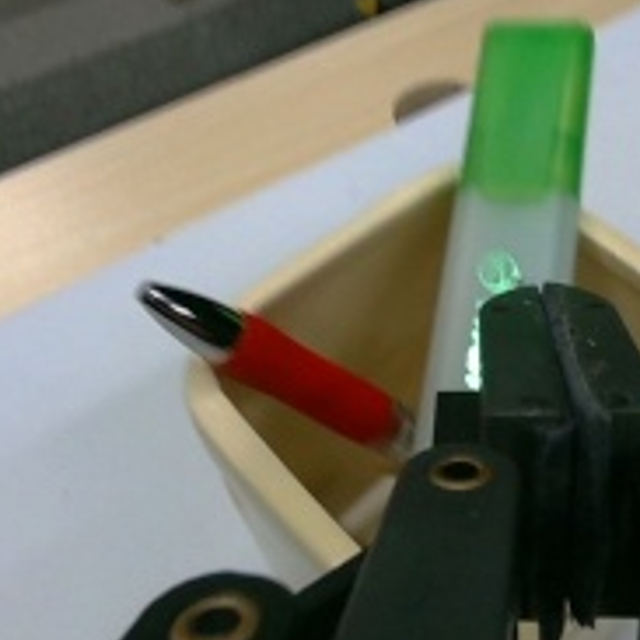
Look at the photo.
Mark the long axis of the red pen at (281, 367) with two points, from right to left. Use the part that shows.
(415, 438) and (139, 291)
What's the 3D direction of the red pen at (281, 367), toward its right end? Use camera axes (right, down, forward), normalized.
x=0.75, y=0.46, z=0.48
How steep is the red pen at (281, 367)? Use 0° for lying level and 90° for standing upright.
49°
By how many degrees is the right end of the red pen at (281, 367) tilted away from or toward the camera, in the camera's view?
29° away
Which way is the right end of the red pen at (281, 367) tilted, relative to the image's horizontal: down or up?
down
